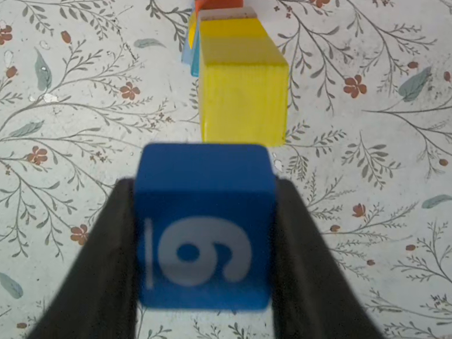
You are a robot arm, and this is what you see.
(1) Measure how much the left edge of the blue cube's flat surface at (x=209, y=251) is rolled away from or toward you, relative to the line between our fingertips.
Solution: 1° away from me
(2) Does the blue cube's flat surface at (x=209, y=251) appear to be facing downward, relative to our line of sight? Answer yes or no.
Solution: yes
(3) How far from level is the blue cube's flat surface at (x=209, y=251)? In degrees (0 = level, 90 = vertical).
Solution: 4°
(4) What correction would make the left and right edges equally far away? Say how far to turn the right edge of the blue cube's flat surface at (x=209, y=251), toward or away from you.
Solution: 0°
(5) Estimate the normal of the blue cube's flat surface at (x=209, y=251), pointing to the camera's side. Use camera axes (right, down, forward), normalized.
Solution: (0.04, 0.59, -0.81)
